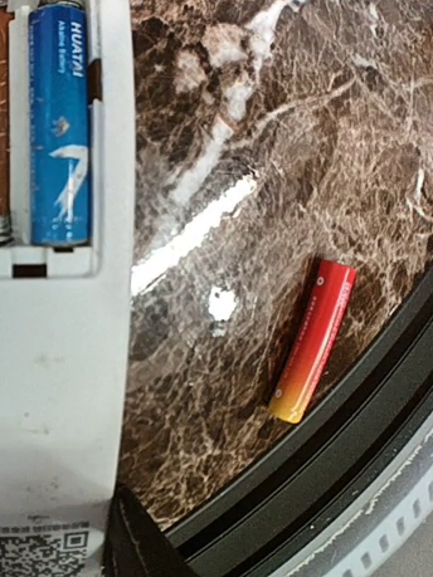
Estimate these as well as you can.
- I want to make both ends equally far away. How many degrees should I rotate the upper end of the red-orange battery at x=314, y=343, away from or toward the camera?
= Turn it away from the camera by 3°
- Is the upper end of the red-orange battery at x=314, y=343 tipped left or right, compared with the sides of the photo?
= Right
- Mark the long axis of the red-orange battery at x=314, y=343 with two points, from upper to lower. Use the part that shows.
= x=340, y=264 and x=282, y=419
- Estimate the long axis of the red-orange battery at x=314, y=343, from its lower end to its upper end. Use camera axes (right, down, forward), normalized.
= x=0.33, y=-0.94, z=-0.01
